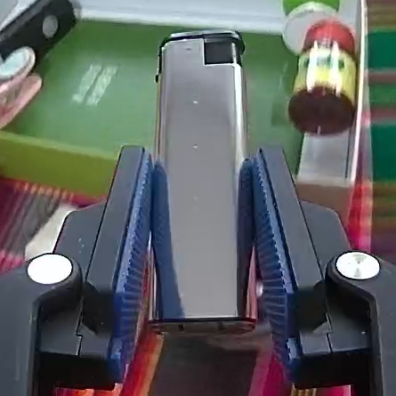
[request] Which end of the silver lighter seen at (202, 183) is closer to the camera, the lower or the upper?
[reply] lower
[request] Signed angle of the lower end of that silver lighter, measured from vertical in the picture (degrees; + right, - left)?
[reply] -2
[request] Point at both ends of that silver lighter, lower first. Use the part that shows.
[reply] (198, 333) and (206, 31)
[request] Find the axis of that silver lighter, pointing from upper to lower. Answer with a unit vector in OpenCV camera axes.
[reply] (-0.03, 0.93, -0.36)
